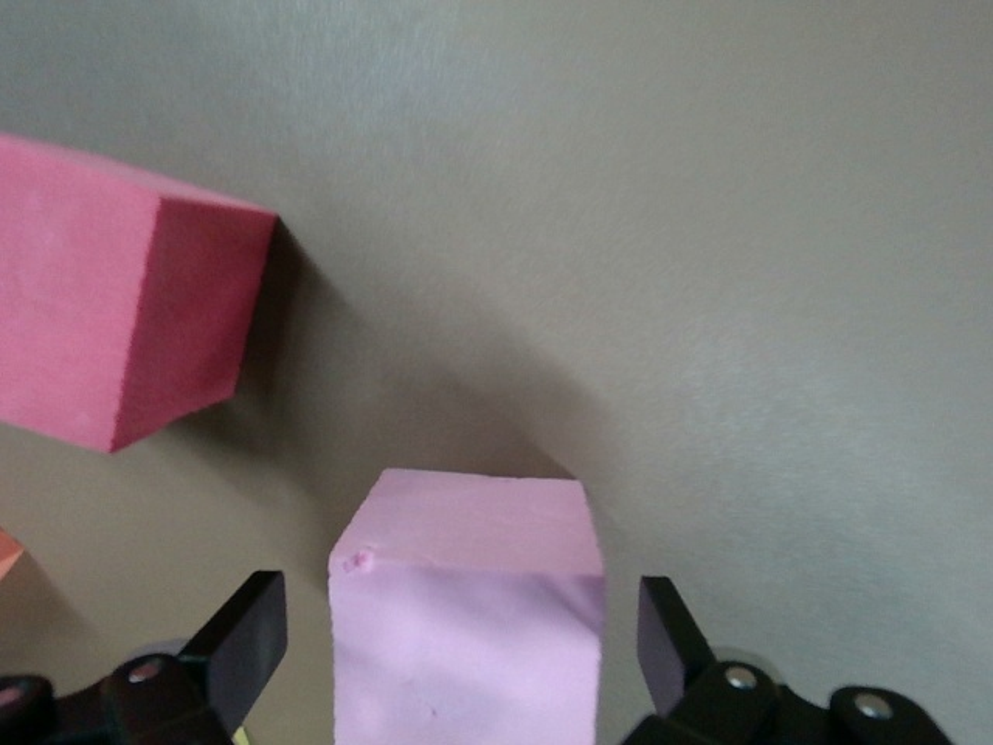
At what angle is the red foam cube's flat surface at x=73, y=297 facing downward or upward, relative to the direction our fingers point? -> Down by 6 degrees
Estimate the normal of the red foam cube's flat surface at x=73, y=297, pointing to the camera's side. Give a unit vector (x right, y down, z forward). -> x=-0.03, y=0.18, z=-0.98
